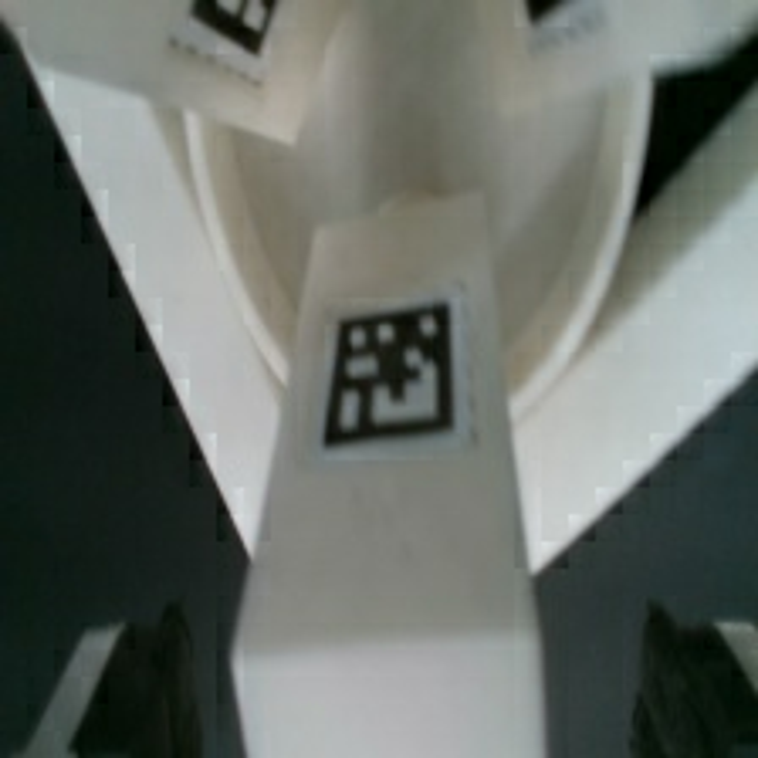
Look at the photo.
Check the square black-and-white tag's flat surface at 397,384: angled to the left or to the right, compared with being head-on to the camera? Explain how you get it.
Normal (right, down, forward): x=-0.19, y=-0.82, z=-0.54
Result: Left.
